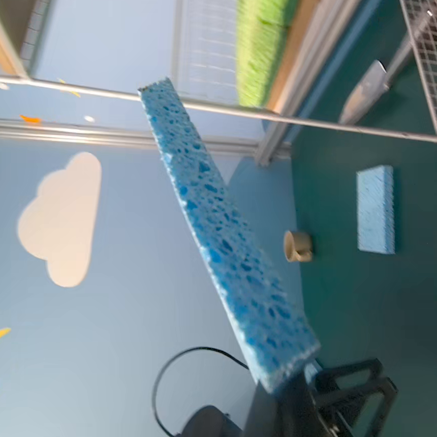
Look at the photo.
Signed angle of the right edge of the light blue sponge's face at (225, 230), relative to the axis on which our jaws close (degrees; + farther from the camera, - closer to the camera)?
3
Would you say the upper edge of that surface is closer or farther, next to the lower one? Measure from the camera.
farther
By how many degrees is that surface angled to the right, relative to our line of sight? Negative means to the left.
-4
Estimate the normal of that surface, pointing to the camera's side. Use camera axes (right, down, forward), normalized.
x=-0.06, y=-0.63, z=-0.78
